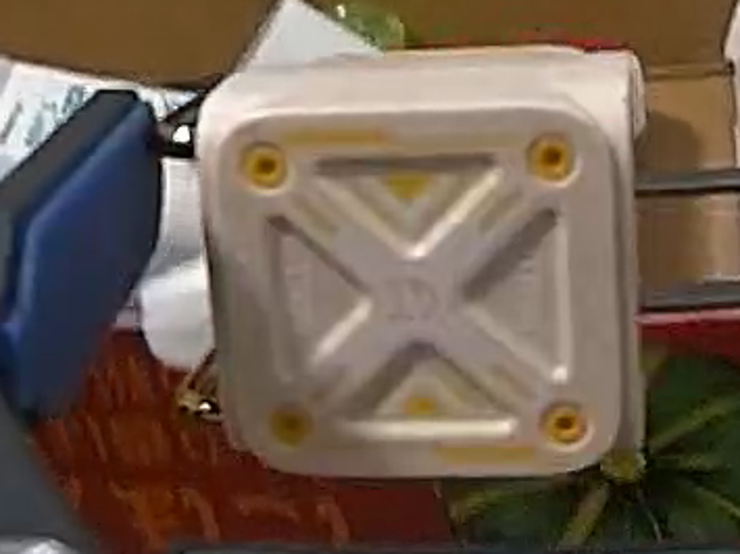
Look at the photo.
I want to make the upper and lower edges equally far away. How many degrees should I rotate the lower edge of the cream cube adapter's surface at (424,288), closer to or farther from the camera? Turn it 15 degrees closer to the camera
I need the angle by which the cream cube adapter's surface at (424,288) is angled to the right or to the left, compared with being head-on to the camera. 6 degrees left
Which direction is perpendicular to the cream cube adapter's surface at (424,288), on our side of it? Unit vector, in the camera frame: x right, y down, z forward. x=-0.13, y=0.25, z=-0.96
